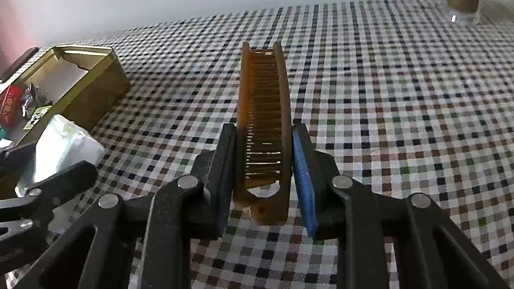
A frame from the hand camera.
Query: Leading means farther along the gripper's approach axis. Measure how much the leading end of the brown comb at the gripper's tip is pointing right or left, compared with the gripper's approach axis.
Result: 3° right
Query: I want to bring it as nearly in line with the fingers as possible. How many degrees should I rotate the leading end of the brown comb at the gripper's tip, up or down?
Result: turn it 33° down
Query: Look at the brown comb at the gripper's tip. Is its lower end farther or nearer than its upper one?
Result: nearer
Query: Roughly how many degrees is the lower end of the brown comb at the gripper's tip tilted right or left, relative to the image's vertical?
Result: 2° left
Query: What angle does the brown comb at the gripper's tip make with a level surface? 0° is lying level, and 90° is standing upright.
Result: 14°
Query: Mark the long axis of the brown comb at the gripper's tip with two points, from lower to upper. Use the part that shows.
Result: <260, 224> and <267, 42>
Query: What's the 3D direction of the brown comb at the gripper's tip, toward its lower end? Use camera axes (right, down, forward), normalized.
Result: x=-0.05, y=0.91, z=-0.41
